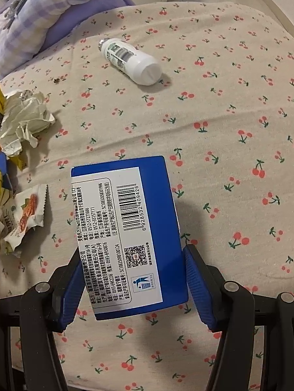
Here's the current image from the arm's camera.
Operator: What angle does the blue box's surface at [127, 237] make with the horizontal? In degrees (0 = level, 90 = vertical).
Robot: 23°.
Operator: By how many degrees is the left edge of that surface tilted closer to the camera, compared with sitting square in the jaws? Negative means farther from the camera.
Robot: 7
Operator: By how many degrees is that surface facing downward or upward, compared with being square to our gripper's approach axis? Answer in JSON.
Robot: {"direction": "up", "degrees": 25}
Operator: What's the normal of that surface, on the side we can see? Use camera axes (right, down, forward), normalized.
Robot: x=0.16, y=-0.18, z=-0.97
